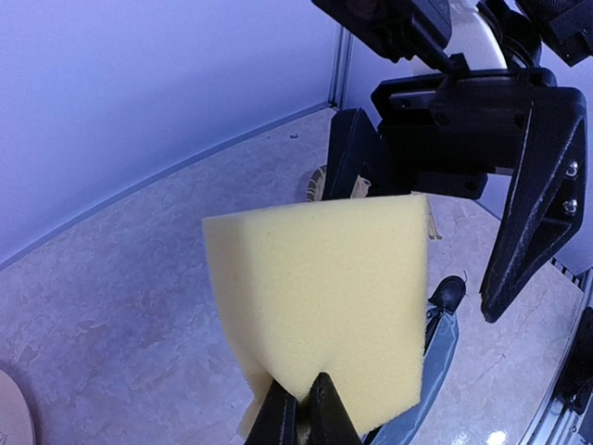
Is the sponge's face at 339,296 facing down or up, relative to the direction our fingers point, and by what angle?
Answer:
24° up
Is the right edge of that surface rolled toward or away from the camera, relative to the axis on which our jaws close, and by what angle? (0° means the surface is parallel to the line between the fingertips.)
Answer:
30° away
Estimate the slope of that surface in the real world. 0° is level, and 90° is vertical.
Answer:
48°
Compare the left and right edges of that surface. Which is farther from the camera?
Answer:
right
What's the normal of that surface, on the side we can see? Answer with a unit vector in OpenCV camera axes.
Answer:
x=0.49, y=0.02, z=-0.87
